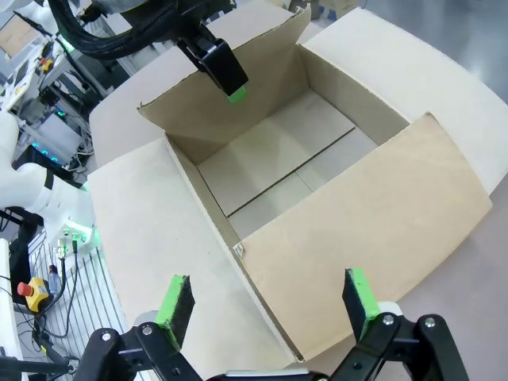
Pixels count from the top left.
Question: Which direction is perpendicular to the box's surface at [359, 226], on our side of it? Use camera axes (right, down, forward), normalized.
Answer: x=-0.16, y=-0.20, z=-0.97

